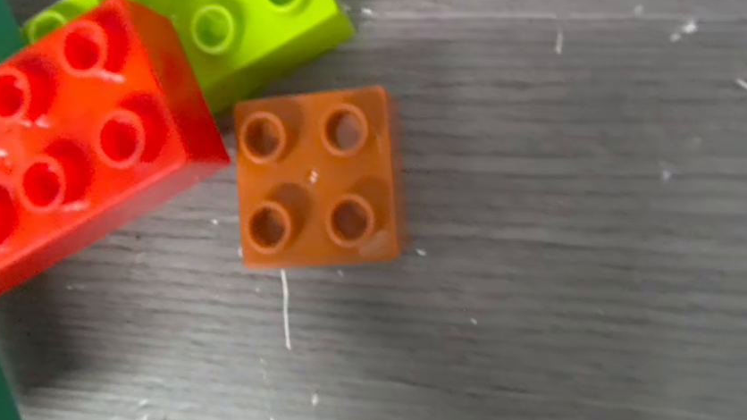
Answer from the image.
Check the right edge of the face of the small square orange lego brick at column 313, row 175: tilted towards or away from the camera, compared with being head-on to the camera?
Towards.
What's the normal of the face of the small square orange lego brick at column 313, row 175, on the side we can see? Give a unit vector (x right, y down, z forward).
(-0.13, 0.02, -0.99)
